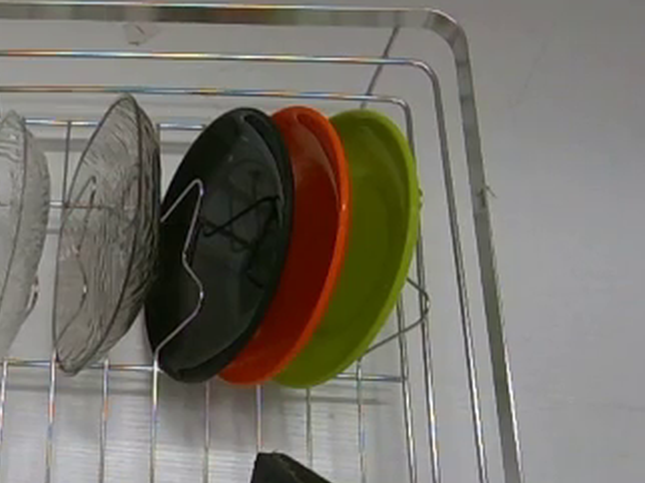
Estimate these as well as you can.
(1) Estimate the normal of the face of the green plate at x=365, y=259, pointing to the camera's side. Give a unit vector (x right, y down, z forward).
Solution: (-0.79, -0.28, -0.55)
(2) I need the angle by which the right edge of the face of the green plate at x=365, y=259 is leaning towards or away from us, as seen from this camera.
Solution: 52° towards.
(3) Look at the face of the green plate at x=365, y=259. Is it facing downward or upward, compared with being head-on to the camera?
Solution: Up.
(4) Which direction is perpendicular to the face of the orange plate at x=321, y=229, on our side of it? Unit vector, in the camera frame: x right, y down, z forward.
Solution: (-0.80, -0.26, -0.54)
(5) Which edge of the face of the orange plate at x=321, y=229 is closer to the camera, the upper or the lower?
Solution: Lower.
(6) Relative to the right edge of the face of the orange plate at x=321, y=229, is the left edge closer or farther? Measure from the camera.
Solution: Farther.
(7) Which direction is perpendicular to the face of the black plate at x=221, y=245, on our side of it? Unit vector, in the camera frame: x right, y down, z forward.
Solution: (-0.78, -0.25, -0.58)
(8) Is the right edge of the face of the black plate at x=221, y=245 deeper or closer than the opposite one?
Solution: Closer.
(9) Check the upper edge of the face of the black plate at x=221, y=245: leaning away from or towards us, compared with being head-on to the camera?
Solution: Away.
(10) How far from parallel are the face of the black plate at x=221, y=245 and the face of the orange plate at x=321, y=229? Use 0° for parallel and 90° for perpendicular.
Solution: 3°.
